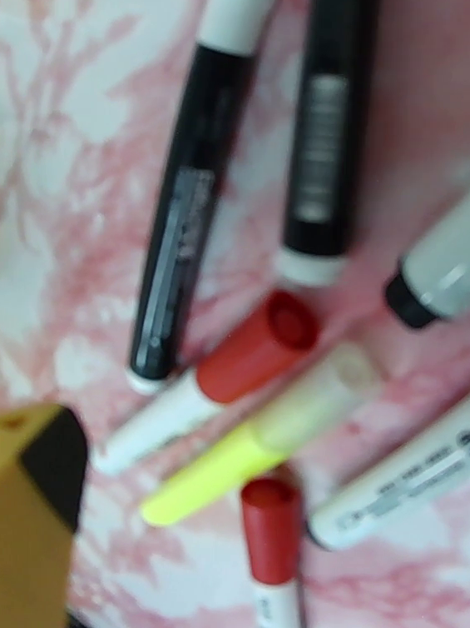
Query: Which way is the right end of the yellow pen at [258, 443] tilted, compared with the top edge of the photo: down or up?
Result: Up.
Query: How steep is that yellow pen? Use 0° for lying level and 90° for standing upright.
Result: 2°.
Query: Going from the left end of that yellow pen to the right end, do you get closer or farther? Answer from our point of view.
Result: Closer.
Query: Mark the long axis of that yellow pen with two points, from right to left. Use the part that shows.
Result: [372, 359] and [143, 518]
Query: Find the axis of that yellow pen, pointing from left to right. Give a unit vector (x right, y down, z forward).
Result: x=0.49, y=-0.54, z=-0.69
